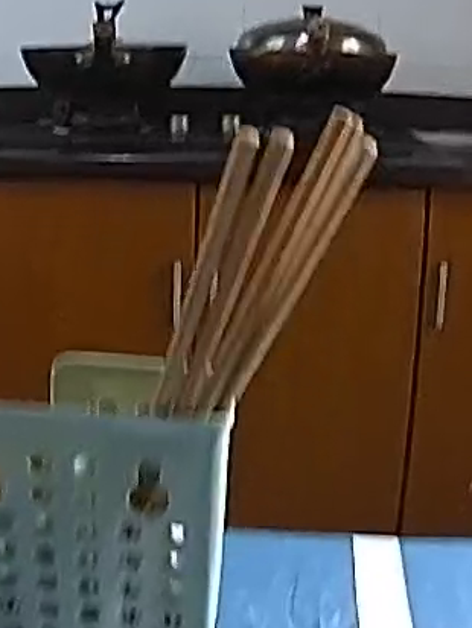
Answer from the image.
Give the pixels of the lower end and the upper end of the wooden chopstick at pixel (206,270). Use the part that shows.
(161,413) and (251,127)

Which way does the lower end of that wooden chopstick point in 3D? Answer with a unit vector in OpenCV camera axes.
[-0.27, 0.78, 0.56]

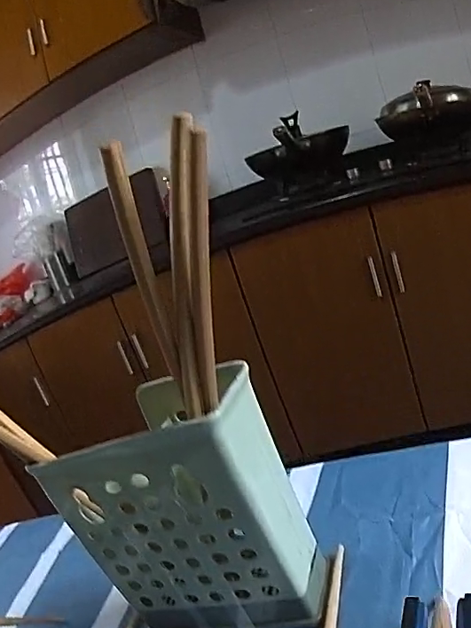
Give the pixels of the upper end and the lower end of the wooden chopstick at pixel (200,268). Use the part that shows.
(200,125) and (211,411)

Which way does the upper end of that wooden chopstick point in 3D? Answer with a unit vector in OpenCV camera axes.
[-0.04, -0.87, -0.49]

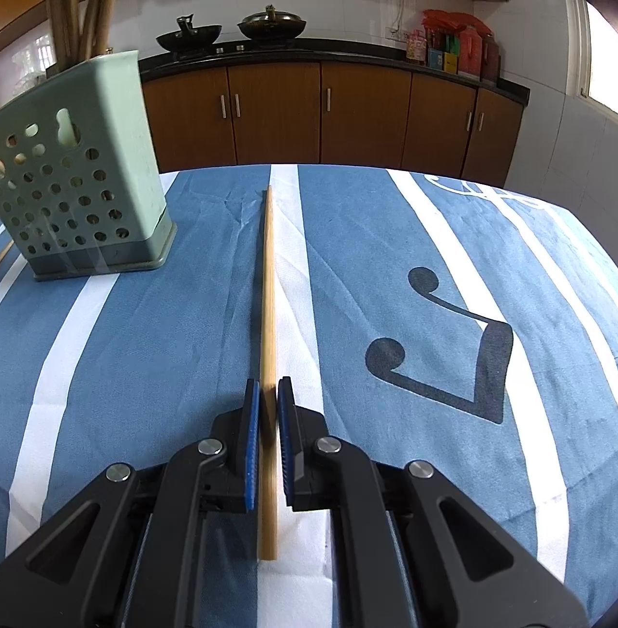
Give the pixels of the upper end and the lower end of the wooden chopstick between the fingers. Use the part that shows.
(269,185) and (268,560)

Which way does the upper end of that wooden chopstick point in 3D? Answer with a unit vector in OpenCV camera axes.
[-0.08, -0.77, 0.64]

